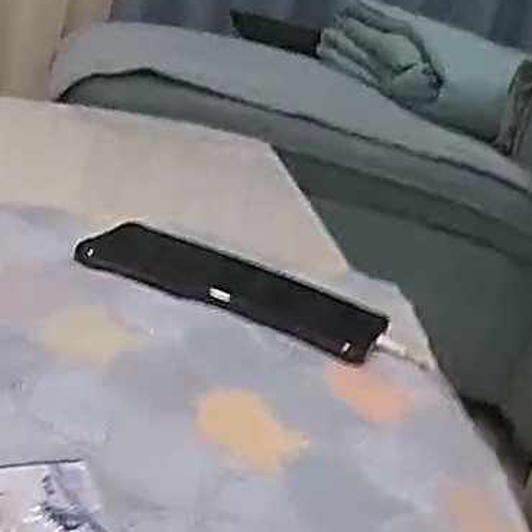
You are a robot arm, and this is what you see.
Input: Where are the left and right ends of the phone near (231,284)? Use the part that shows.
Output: (81,233) and (378,346)
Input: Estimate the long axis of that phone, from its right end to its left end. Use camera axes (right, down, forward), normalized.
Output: [-0.91, -0.35, 0.22]
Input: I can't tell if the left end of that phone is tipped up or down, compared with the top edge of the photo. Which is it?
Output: up
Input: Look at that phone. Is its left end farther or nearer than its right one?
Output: farther
